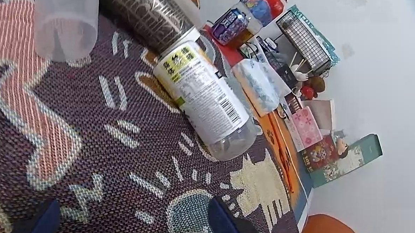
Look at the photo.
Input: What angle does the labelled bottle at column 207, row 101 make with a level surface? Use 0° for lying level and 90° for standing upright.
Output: 2 degrees
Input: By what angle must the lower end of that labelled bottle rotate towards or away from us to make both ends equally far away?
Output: turn it towards us by 4 degrees
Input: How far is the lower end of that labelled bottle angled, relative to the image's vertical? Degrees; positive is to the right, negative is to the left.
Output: 34
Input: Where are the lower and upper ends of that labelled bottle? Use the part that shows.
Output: column 240, row 154 and column 170, row 51
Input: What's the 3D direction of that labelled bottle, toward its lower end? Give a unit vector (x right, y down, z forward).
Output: [0.55, 0.83, 0.11]
